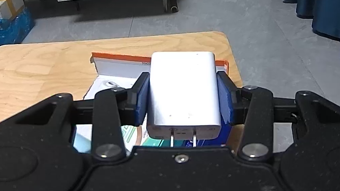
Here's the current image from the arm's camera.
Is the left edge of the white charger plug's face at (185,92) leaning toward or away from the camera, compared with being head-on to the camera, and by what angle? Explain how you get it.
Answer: Normal (right, down, forward): [-0.05, -0.51, -0.86]
Result: 0 deg
